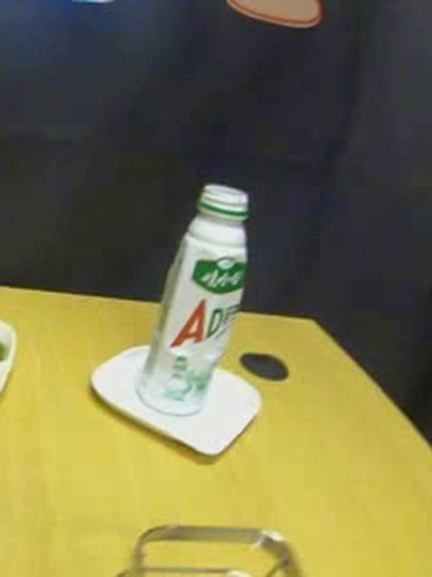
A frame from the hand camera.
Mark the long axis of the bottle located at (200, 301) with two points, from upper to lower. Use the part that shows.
(226, 186) and (163, 414)
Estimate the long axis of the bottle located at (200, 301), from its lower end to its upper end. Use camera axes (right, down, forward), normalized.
[0.24, -0.92, -0.29]
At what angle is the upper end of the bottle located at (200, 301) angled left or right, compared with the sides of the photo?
15 deg right
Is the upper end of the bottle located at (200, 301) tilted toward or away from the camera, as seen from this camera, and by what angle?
19 deg toward the camera
